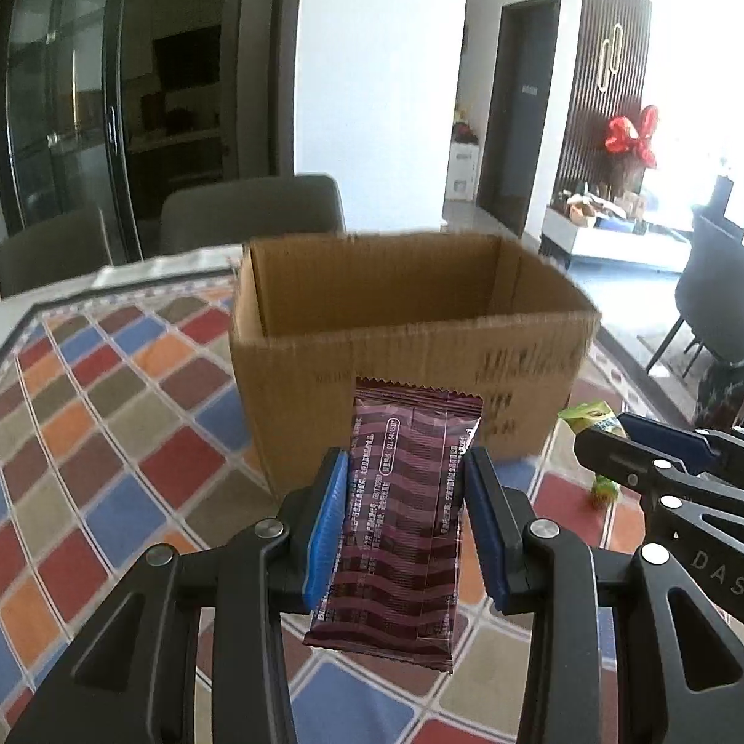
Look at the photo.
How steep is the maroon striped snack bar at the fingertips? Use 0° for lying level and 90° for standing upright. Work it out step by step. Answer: Ends: lower (379, 664); upper (419, 386)
Axis, upper to lower (right, down, forward): [-0.18, 0.86, -0.49]
Up: [0.02, -0.75, -0.66]
Result: 19°
